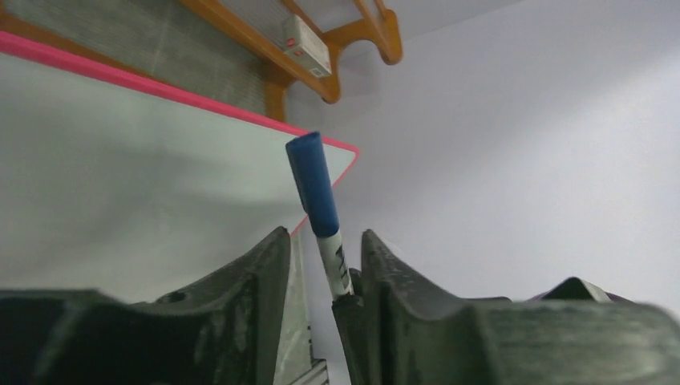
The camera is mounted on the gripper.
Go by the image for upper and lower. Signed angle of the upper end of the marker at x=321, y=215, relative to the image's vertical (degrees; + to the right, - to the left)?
-16
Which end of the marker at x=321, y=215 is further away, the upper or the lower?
Lower.
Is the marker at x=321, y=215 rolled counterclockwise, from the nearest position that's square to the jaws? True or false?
True.
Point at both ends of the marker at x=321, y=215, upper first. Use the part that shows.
x=299, y=135 and x=344, y=297
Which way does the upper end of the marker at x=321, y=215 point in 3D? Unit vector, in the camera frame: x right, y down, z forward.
x=-0.18, y=-0.80, z=-0.57
